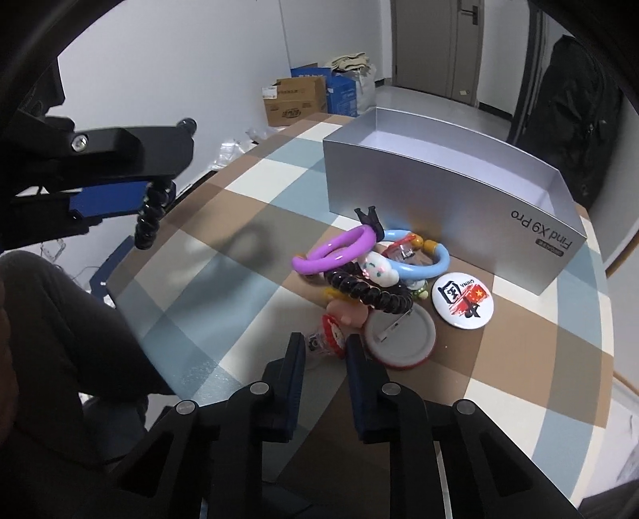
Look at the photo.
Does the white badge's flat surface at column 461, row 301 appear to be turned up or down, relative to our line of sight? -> Up
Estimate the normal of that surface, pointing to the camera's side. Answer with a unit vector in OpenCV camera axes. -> [-0.13, -0.69, -0.71]
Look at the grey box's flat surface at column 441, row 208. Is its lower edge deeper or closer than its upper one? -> Deeper
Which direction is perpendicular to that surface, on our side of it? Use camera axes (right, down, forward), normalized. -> [-0.52, 0.69, -0.50]
